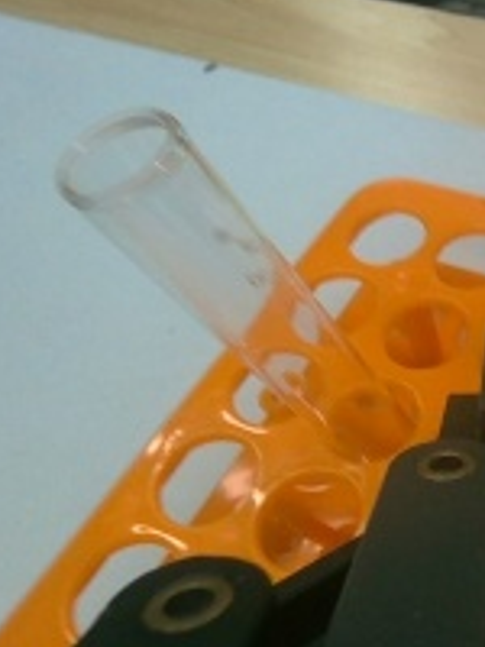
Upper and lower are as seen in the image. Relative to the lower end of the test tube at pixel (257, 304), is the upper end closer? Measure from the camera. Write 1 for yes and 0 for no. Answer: 1
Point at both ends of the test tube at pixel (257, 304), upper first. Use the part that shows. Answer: (88, 131) and (399, 448)
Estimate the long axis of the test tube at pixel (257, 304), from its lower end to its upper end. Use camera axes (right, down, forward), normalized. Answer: [-0.50, -0.51, -0.70]
